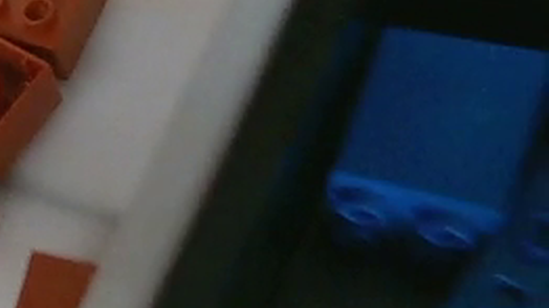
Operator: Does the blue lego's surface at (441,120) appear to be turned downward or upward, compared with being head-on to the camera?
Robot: up
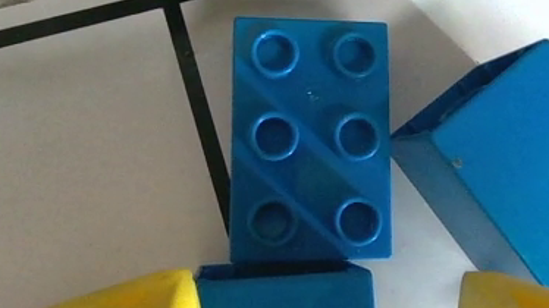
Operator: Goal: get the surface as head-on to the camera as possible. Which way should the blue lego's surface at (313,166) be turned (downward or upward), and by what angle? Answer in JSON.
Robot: {"turn": "down", "degrees": 1}
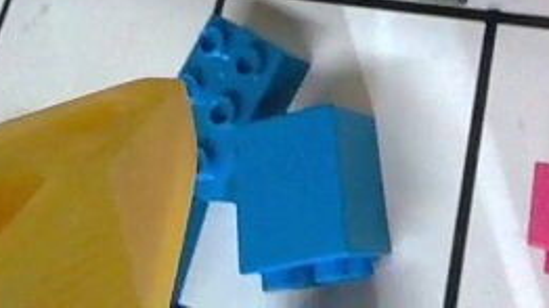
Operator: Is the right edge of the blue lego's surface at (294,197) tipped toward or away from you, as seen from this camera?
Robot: toward
